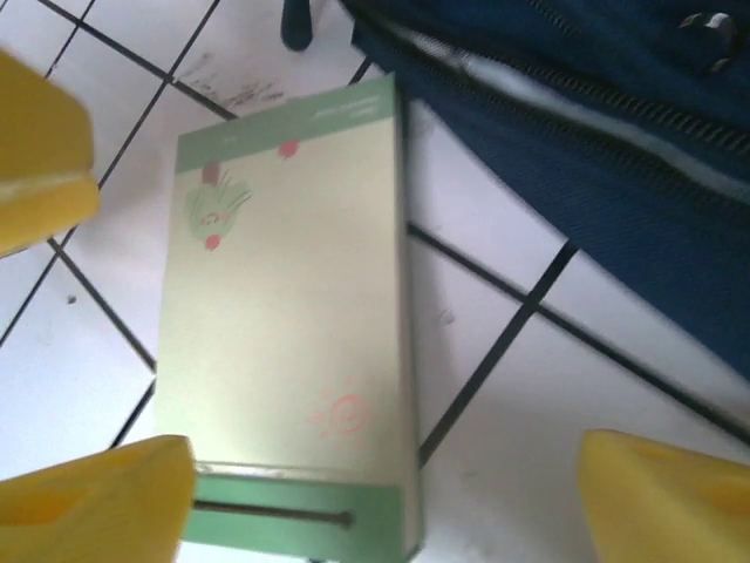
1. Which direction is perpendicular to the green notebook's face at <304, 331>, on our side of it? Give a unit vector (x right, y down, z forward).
[-0.40, -0.22, -0.89]
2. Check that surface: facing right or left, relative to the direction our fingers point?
left
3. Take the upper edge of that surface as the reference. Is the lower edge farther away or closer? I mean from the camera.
closer
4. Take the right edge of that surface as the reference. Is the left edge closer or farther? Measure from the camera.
farther
